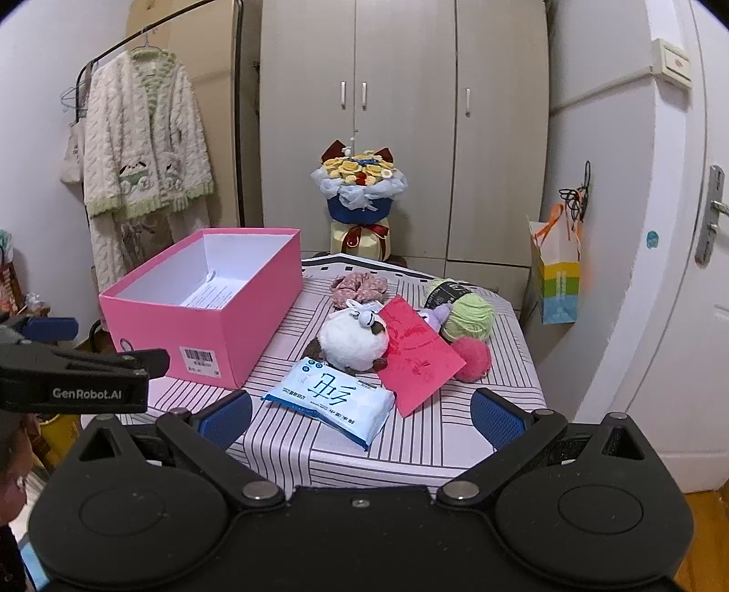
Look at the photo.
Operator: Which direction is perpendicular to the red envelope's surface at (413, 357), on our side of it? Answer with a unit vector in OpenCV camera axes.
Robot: (-0.58, -0.62, -0.52)
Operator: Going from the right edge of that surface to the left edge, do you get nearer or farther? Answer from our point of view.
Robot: Farther
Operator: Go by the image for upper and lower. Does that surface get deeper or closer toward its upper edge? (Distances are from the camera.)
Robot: Deeper
